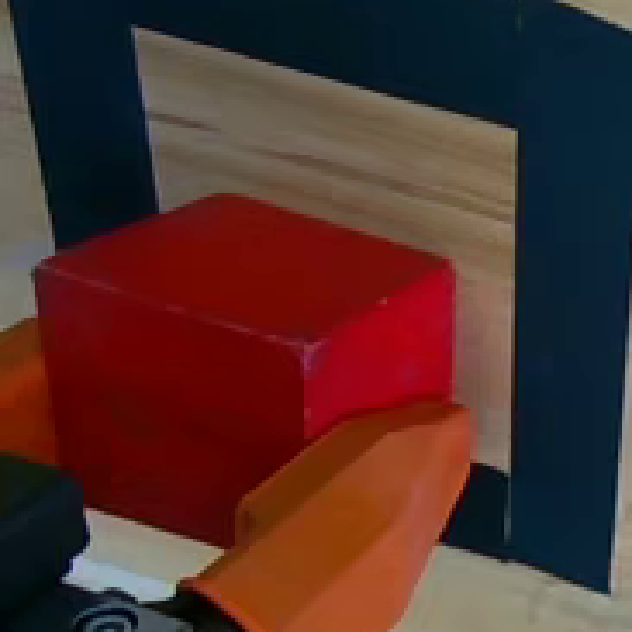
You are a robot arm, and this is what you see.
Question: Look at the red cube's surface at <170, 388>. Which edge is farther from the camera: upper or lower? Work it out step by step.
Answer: Normal (right, down, forward): (-0.55, 0.37, -0.75)
Result: The lower edge.

